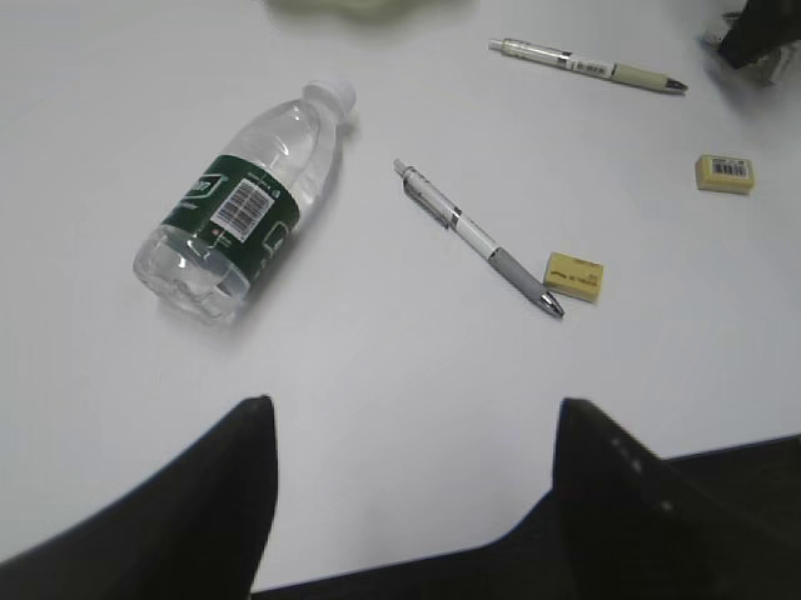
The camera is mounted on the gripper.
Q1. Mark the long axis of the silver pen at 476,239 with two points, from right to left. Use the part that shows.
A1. 563,315 and 392,164

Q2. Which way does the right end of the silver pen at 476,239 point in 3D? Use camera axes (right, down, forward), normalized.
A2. (0.68, 0.67, -0.31)

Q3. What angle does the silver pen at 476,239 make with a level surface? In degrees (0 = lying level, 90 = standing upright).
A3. 0°.

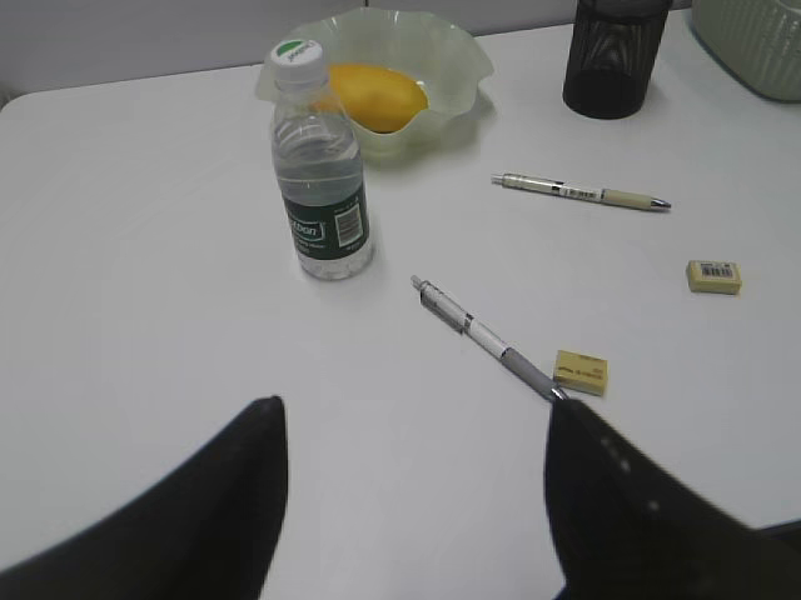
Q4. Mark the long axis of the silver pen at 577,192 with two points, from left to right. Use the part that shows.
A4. 491,177 and 670,207

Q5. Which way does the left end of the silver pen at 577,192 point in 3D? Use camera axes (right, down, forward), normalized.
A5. (-0.94, -0.22, 0.25)

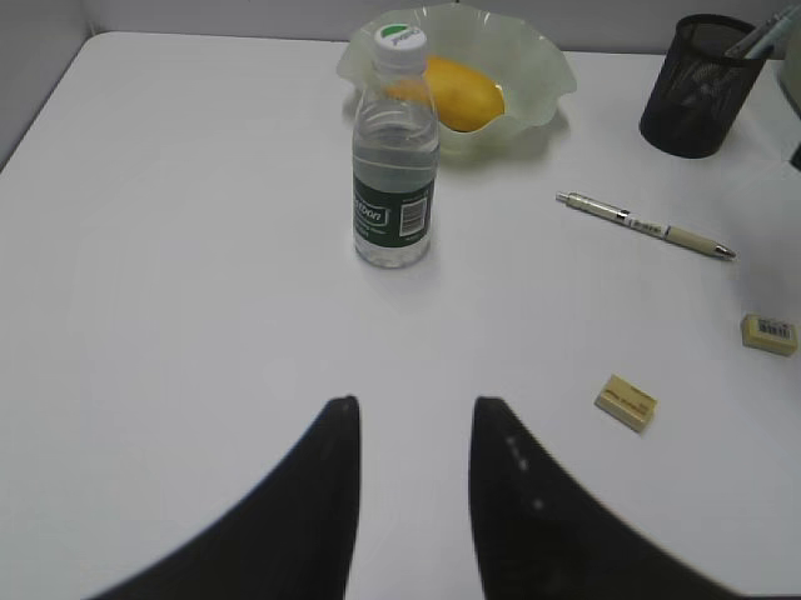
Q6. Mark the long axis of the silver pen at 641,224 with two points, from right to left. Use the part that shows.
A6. 734,257 and 556,194

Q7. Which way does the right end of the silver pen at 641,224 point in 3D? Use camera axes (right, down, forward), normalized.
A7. (0.87, 0.39, -0.29)

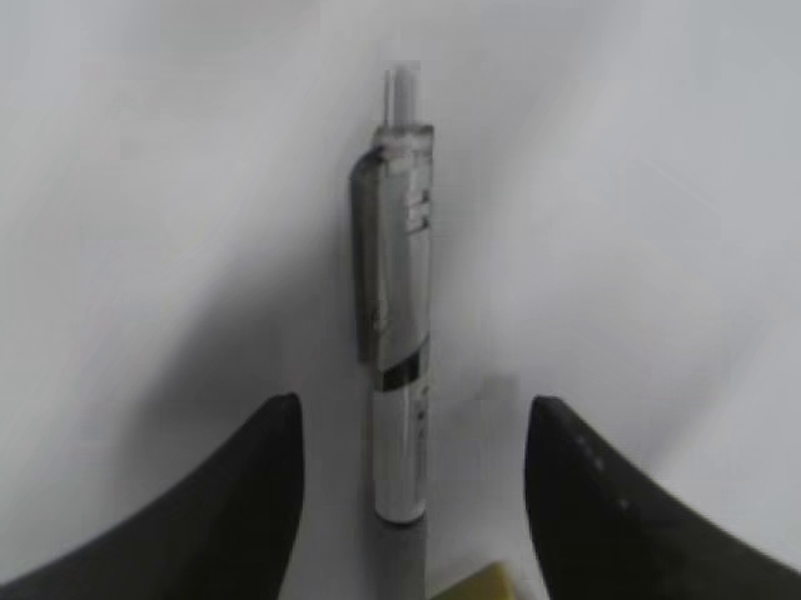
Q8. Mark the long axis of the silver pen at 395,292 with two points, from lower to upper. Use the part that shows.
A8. 398,524 and 393,65

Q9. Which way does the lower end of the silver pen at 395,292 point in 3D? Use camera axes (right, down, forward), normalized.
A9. (0.01, 0.94, 0.33)

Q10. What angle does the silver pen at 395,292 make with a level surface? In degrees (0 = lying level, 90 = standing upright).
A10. 1°.

